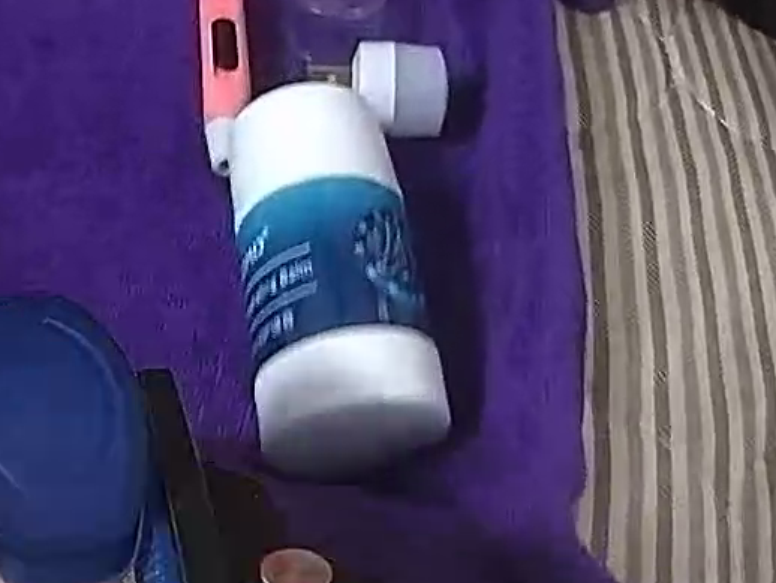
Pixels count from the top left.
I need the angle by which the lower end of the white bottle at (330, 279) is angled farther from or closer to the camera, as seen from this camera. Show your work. Ends: lower (353, 475); upper (299, 83)
Axis, upper to lower (right, down, forward): [0.16, 0.87, -0.47]
Result: Closer to the camera by 31 degrees
